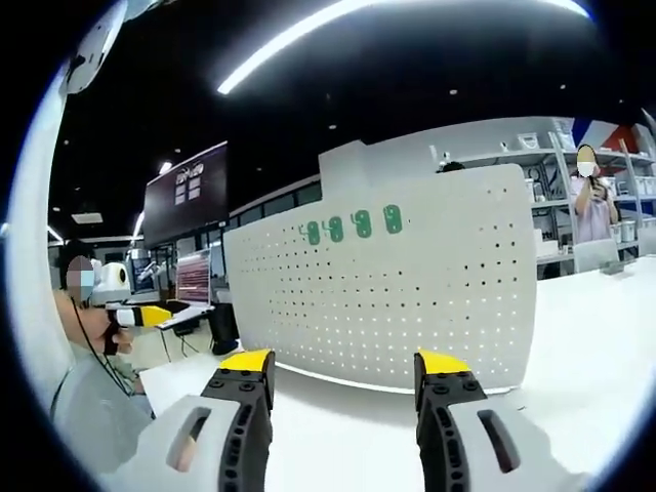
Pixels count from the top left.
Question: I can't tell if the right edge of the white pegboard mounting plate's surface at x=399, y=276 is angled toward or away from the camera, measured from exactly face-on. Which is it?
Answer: Toward the camera

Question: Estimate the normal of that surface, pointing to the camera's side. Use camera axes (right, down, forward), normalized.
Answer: [-0.55, 0.05, -0.84]

